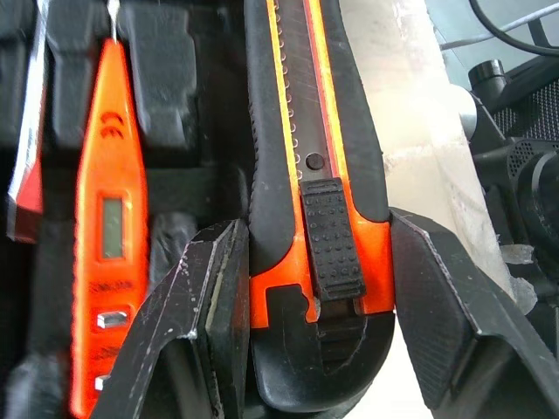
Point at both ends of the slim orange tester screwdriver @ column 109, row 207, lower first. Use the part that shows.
column 102, row 414 and column 119, row 2

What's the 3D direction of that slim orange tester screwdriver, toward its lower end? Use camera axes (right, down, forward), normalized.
(0.11, 0.94, -0.31)

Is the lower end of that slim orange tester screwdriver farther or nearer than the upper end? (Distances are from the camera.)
nearer

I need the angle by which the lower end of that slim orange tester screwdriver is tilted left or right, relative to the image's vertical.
left by 2°

